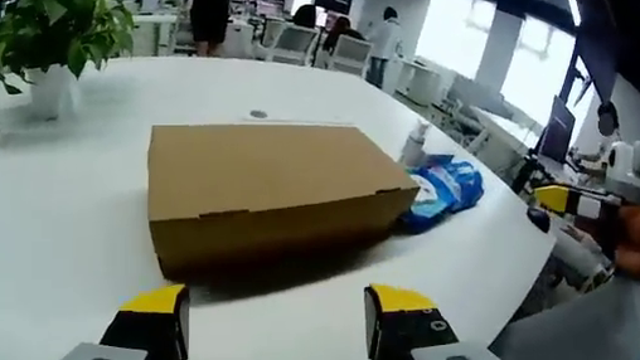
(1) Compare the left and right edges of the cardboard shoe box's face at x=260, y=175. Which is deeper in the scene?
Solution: The right edge.
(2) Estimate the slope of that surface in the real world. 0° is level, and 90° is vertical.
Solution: 1°.
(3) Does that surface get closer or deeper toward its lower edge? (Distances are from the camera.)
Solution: Closer.
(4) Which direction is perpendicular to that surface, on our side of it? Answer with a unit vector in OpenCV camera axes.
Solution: [0.27, -0.78, -0.56]
